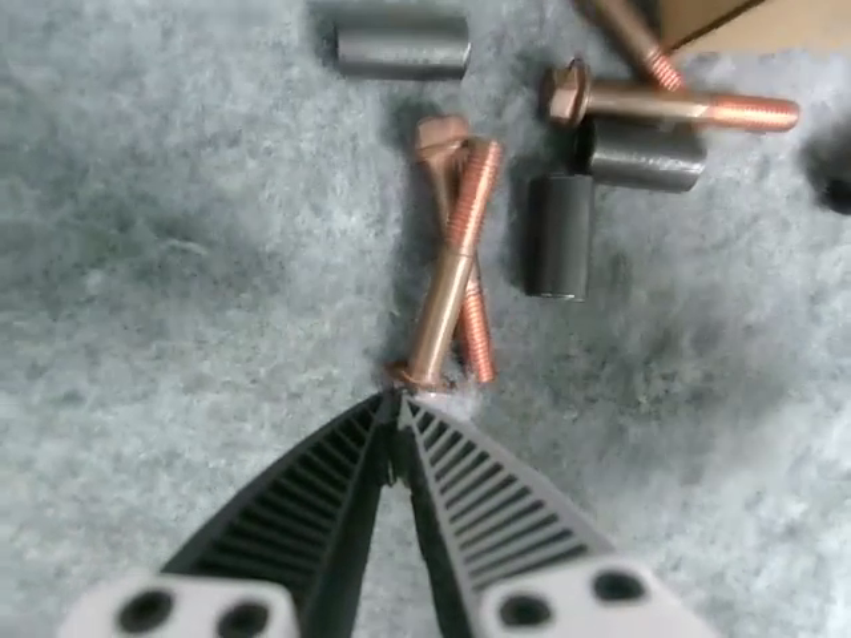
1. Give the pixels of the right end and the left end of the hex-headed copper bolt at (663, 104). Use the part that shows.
(798, 118) and (541, 93)
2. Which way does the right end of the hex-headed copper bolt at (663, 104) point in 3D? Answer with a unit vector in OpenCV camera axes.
(0.99, 0.03, 0.16)
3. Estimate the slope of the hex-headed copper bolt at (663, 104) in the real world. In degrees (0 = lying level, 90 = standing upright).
2 degrees
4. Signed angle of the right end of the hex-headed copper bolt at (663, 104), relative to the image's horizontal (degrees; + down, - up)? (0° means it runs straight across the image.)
6
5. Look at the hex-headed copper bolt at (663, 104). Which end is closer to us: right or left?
Left
